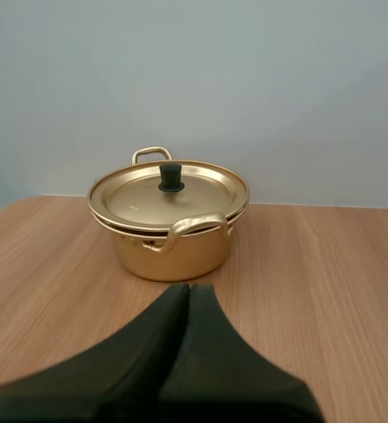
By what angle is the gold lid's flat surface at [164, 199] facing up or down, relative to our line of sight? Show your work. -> Normal (right, down, forward): (0.01, -0.90, -0.44)
Result: Up by 66 degrees.
